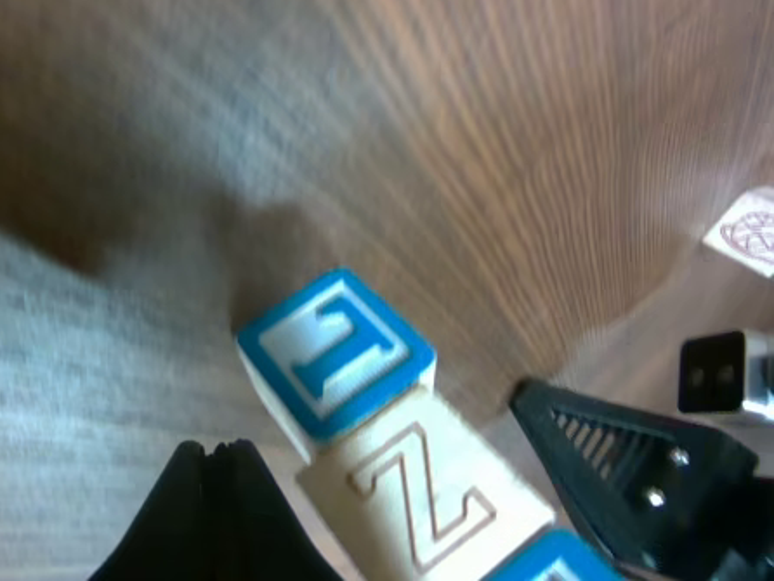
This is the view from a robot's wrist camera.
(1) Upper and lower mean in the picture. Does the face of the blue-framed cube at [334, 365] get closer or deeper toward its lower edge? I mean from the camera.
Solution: Closer.
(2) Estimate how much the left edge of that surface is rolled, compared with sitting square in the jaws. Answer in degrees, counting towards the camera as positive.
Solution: -16
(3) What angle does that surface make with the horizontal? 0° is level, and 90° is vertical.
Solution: 90 degrees.
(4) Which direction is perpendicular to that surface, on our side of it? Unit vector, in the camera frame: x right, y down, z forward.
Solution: x=-0.04, y=-0.56, z=-0.83
